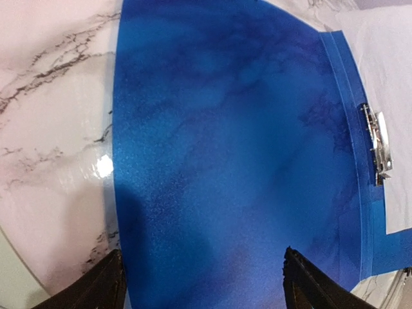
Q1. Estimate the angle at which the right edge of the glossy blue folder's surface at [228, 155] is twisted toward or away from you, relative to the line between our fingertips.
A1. 25 degrees away

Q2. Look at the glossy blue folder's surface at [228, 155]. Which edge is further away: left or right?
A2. Right

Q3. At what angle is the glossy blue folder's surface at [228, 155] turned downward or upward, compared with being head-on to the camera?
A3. 12 degrees up

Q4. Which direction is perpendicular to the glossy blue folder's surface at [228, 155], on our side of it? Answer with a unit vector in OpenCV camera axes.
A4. (0.43, -0.18, -0.88)

